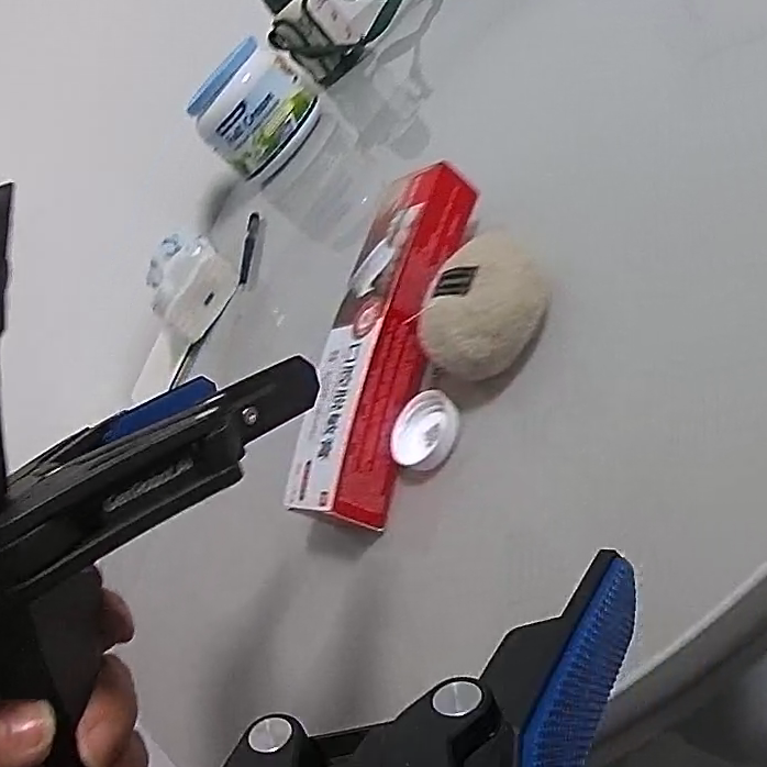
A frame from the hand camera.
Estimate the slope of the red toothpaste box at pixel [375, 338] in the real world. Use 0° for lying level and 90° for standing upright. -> 5°
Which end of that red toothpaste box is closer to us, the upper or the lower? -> The lower end
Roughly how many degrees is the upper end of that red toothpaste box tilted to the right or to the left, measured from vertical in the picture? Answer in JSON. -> {"direction": "right", "degrees": 17}
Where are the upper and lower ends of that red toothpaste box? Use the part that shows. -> [441, 161] and [331, 521]
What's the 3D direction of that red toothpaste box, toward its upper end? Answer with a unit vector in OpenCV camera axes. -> x=0.26, y=-0.92, z=0.30
